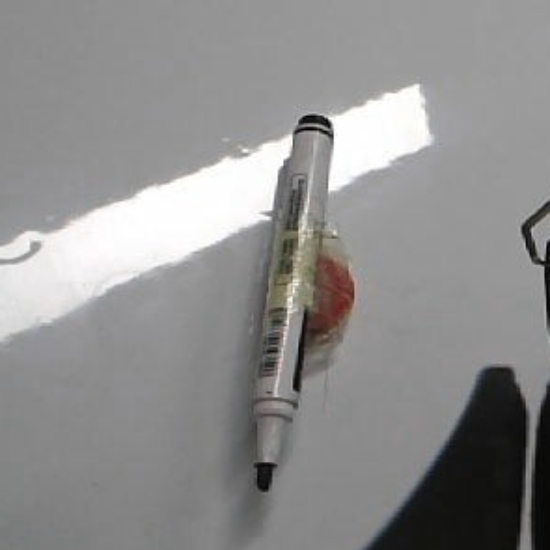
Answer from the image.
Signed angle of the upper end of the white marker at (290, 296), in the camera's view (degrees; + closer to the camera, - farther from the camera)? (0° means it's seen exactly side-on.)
-27
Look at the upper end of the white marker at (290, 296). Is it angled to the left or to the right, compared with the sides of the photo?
Right
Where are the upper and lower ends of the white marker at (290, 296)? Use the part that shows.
(315, 115) and (262, 491)
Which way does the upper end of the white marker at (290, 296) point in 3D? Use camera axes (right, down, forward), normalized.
(0.12, -0.88, 0.46)
